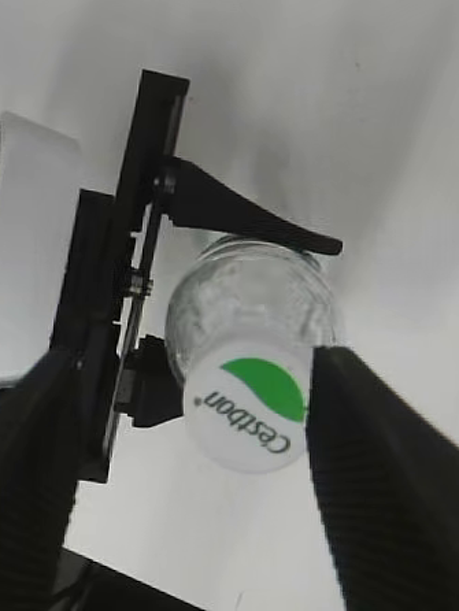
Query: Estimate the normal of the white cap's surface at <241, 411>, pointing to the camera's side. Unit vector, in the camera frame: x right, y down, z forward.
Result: (-0.09, 0.21, -0.97)
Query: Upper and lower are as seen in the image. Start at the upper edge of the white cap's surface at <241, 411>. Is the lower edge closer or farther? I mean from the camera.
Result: farther
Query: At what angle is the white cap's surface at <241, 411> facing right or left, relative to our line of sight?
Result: 4° left
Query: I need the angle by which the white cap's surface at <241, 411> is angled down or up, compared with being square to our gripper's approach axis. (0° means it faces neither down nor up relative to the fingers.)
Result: 17° up
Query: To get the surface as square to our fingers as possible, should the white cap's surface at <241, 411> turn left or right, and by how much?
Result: turn it 9° right
